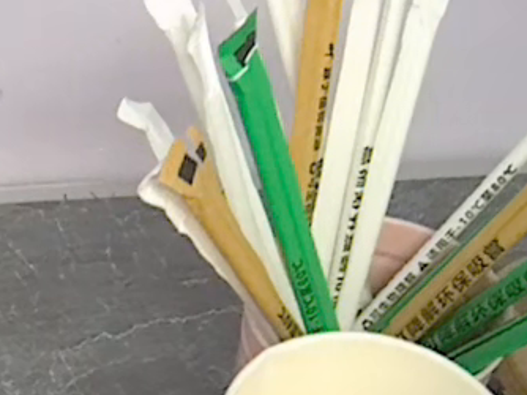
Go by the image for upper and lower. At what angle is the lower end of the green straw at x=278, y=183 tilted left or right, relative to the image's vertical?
17 deg right
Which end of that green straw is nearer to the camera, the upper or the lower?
The upper end
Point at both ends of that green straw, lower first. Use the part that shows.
x=323, y=333 and x=230, y=24
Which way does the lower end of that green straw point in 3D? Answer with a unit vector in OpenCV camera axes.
(0.28, 0.75, 0.60)
